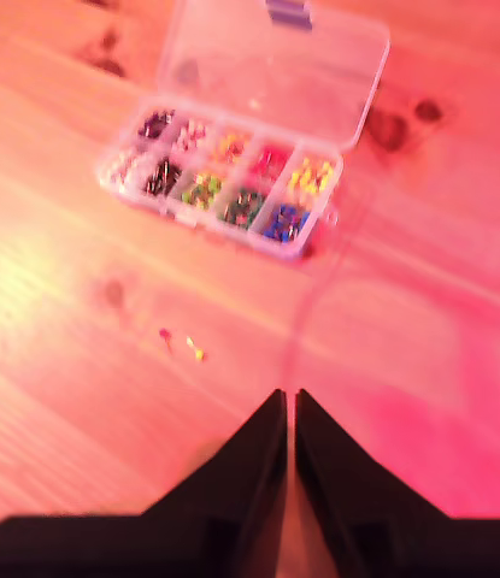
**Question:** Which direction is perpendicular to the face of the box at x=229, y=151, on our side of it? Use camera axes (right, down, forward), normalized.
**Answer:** x=-0.15, y=-0.48, z=-0.86

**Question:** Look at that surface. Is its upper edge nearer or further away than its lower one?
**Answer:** further away

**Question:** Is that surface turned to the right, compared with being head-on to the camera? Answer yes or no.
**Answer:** no

